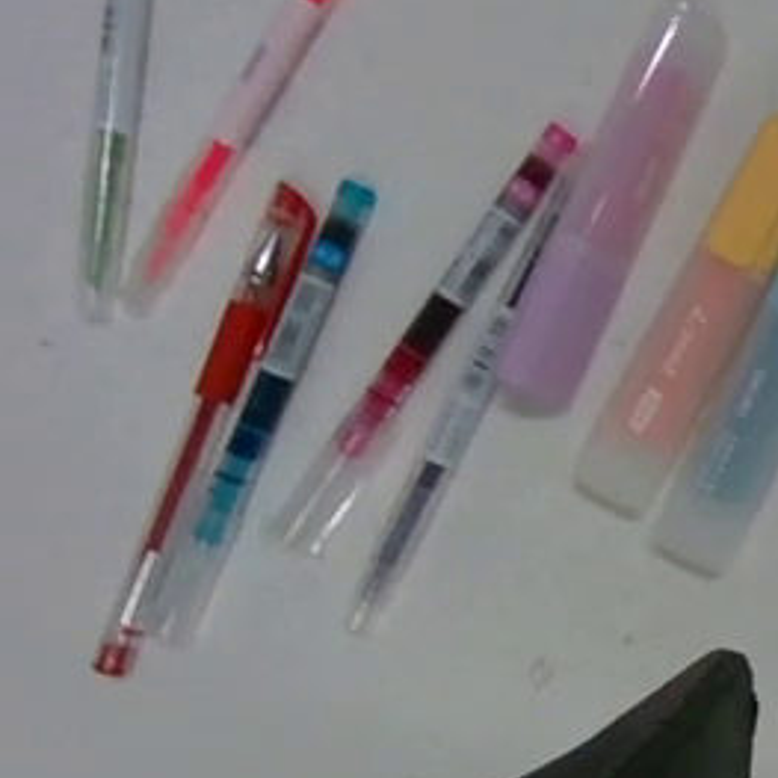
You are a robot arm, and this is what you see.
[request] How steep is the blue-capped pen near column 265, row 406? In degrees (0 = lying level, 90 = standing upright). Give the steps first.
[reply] Ends: upper column 362, row 181; lower column 164, row 641
Axis, lower to upper (right, down, forward): [0.38, -0.92, -0.12]
Up: [-0.45, -0.13, -0.88]
Result: 3 degrees
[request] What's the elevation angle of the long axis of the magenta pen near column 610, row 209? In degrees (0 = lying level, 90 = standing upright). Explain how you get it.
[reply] Ends: lower column 522, row 408; upper column 702, row 4
Axis, upper to lower (right, down, forward): [-0.39, 0.92, 0.00]
Up: [-0.45, -0.13, -0.88]
Result: 3 degrees
